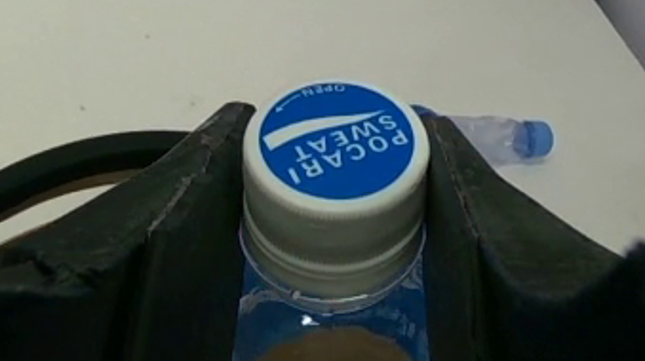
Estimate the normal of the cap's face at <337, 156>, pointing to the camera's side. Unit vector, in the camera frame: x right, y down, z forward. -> (0.09, -0.59, -0.80)
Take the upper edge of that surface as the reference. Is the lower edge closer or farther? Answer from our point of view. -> closer
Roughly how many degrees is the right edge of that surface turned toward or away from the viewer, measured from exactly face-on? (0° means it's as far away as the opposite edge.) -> away from the viewer by 8°
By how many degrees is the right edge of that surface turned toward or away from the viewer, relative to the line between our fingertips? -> away from the viewer by 7°
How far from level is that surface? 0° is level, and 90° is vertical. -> 14°
